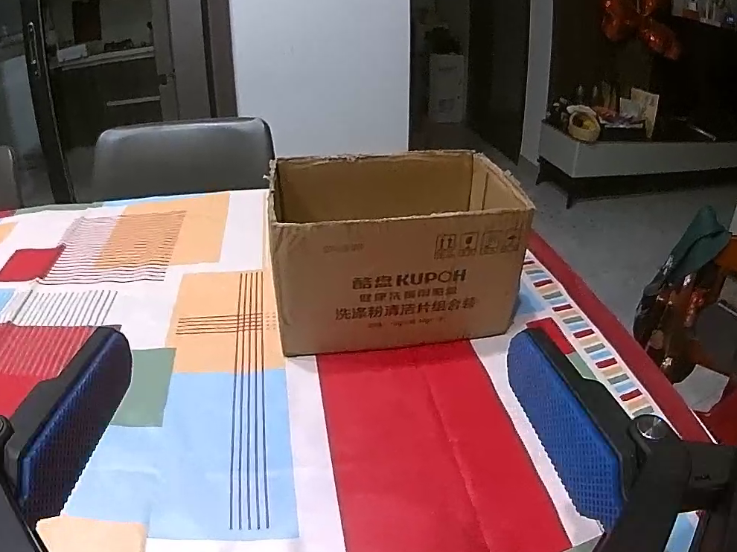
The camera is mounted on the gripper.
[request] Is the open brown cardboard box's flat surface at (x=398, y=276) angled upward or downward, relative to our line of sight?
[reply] Downward
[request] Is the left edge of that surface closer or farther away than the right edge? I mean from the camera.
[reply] Closer
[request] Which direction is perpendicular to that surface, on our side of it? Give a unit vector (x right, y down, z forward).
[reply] (0.15, 0.60, -0.79)
